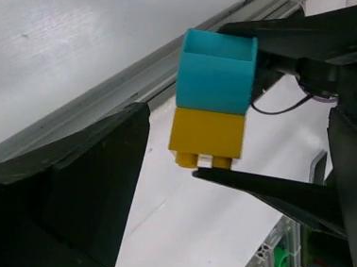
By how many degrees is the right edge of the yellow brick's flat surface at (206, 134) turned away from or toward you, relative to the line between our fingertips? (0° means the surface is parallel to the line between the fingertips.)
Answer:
4 deg away
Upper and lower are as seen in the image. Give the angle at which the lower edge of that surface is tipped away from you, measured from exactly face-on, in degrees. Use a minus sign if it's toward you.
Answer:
2
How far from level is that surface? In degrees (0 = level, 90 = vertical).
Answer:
57 deg
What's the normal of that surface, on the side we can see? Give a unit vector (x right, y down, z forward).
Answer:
(-0.12, 0.03, -0.99)
